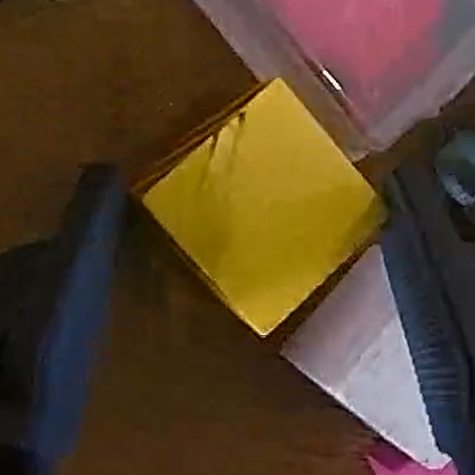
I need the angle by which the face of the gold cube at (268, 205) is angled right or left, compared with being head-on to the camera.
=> right by 10°
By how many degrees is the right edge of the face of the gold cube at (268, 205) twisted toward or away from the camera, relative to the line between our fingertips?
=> away by 8°
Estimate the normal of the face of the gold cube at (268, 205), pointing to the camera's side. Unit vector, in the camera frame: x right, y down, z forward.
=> x=0.13, y=0.14, z=-0.98
